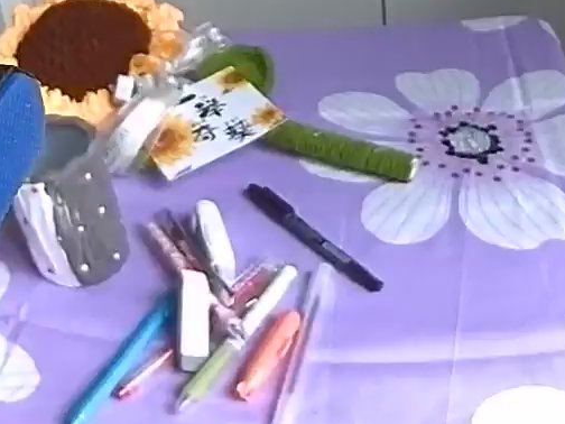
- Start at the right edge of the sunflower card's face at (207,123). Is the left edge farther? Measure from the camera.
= Yes.
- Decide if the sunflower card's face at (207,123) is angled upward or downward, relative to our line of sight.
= Up.
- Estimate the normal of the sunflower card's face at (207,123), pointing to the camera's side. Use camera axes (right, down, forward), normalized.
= [-0.10, -0.62, -0.78]
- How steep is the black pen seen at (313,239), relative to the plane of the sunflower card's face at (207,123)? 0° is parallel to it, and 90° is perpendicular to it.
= 8°.
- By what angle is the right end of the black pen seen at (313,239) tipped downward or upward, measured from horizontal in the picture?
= Down by 39°.
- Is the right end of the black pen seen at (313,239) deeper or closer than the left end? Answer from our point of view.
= Closer.
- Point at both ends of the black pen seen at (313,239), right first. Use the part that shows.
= (380,290) and (248,184)
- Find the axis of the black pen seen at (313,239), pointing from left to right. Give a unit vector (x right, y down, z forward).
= [0.58, 0.50, -0.64]
